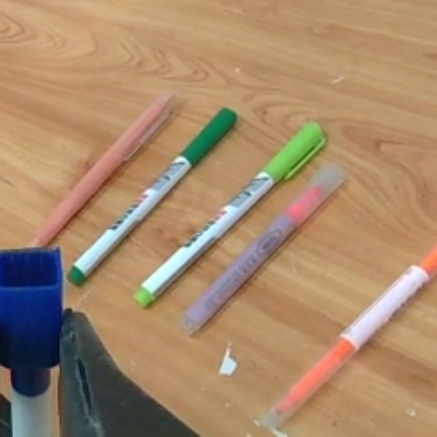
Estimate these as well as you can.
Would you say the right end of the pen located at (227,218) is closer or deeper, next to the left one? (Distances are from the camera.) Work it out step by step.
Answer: Ends: right (323,129); left (137,301)
Axis, left to right (right, down, forward): x=0.69, y=-0.65, z=0.31
Result: deeper
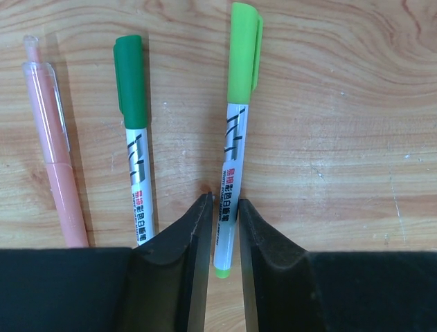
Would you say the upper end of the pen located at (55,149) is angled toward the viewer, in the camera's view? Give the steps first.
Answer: Ends: upper (30,36); lower (77,249)
Axis, lower to upper (right, down, forward): x=-0.01, y=-0.94, z=-0.33
Result: yes
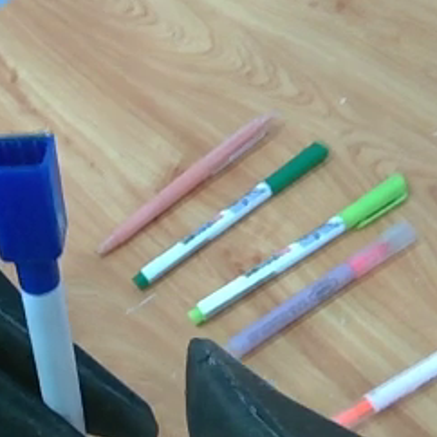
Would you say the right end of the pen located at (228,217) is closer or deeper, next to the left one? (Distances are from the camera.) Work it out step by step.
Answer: Ends: right (326,147); left (135,283)
Axis, left to right (right, down, forward): x=0.79, y=-0.58, z=0.19
Result: deeper
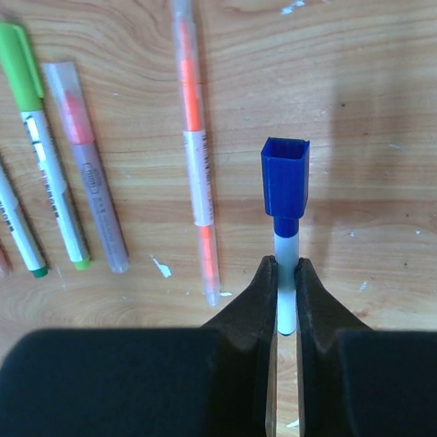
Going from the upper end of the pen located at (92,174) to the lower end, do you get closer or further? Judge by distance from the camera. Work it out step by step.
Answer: Ends: lower (122,272); upper (58,63)
Axis, upper to lower (right, down, forward): x=0.13, y=0.90, z=0.42
Result: further
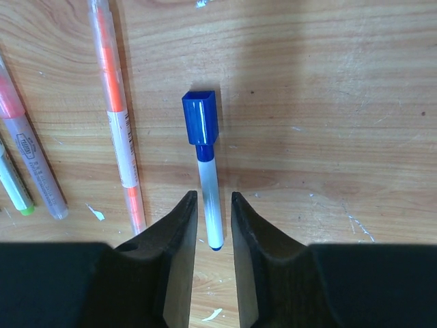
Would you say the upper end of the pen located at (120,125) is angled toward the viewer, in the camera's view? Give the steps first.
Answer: Ends: upper (97,0); lower (140,233)
Axis, lower to upper (right, down, forward): x=0.03, y=-0.83, z=-0.55
Result: yes
